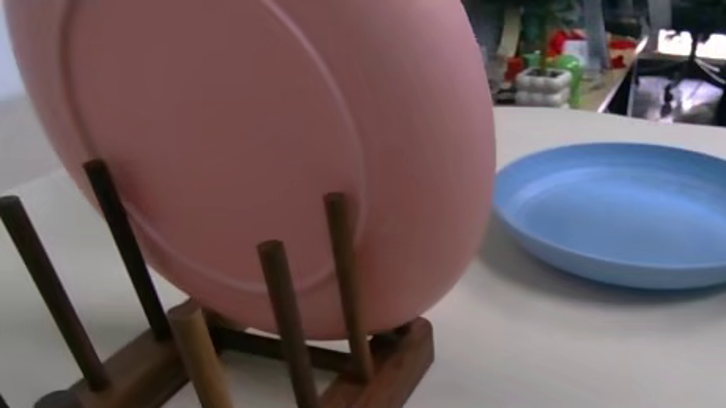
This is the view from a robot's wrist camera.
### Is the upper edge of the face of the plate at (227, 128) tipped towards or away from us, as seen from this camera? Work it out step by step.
Normal (right, down, forward): (-0.46, 0.41, -0.78)
Result: towards us

